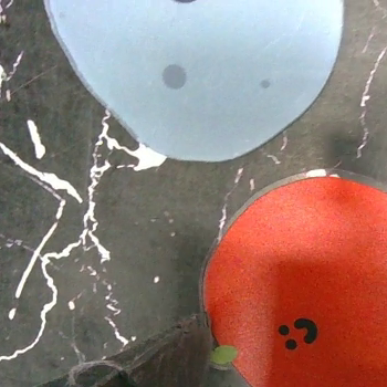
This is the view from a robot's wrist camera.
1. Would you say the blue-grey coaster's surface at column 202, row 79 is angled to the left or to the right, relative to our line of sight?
Left
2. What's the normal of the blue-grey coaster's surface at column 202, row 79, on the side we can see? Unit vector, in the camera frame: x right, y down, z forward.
(-0.34, 0.05, -0.94)
